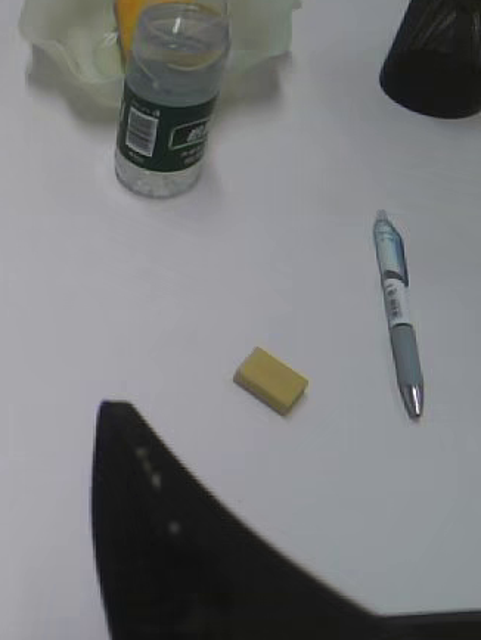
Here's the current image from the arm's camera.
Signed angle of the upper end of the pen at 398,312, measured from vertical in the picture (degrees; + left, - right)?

9

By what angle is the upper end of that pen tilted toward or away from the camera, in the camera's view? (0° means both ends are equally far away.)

away by 38 degrees

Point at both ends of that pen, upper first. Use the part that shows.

382,209 and 415,419

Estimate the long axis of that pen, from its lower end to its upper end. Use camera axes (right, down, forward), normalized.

(0.02, -0.80, 0.60)

